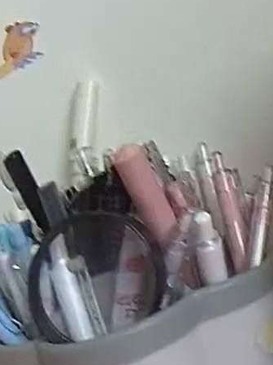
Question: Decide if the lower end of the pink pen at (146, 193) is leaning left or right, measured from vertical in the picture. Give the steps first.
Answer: Ends: lower (171, 241); upper (122, 146)
Result: right

